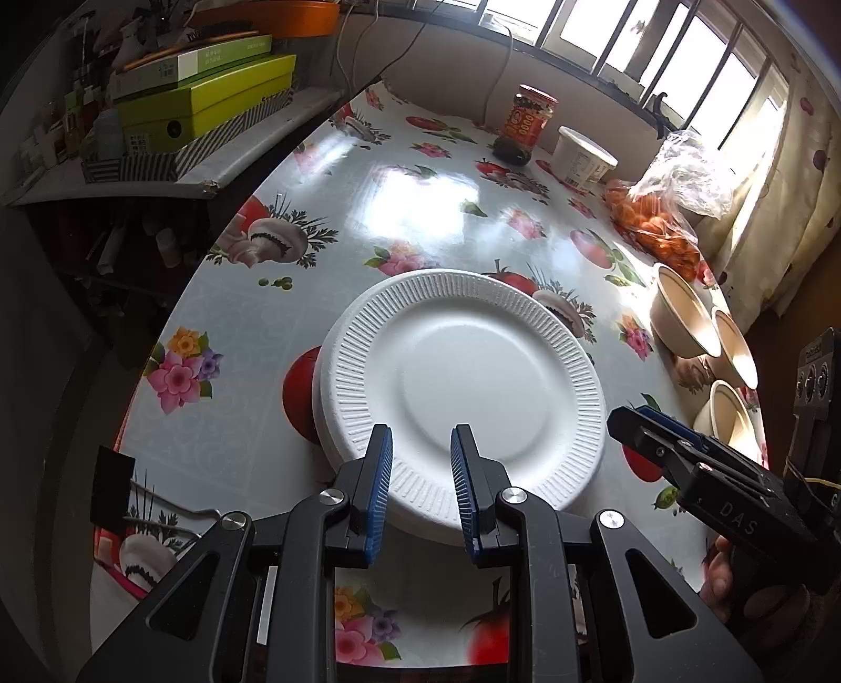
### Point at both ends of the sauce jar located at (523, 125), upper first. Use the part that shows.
(538, 90) and (506, 161)

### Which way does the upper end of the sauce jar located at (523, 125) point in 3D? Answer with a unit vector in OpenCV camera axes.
x=0.24, y=-0.55, z=-0.80

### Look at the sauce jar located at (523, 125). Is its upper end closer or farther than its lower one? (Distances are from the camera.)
Closer

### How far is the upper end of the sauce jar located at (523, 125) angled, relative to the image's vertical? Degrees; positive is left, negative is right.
-24

